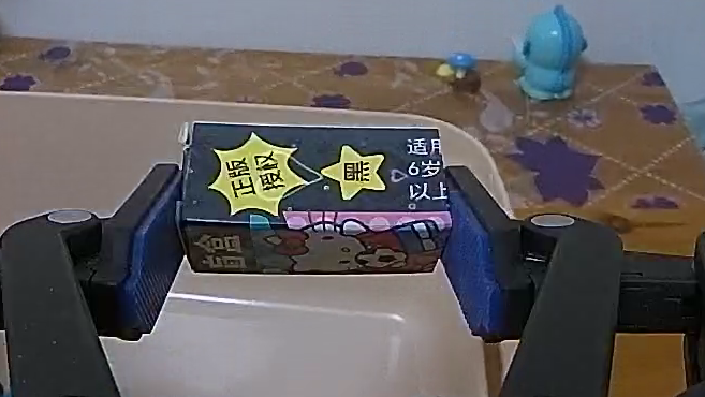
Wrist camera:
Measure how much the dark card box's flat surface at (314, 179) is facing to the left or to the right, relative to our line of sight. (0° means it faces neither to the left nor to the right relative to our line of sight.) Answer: Right by 1°
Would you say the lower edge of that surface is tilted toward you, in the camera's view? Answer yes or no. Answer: Yes
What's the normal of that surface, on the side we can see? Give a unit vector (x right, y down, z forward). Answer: [0.05, -0.58, -0.81]
